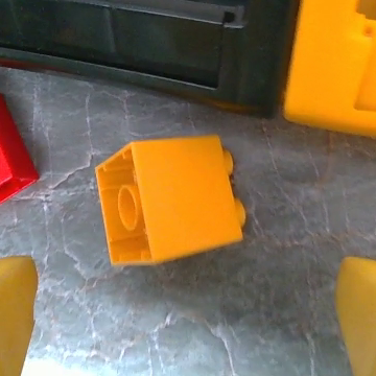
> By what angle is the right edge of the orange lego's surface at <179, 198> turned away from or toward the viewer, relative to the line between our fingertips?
30 degrees away
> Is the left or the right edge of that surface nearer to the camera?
left
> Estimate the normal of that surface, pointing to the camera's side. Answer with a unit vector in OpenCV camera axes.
[0.50, -0.16, -0.85]
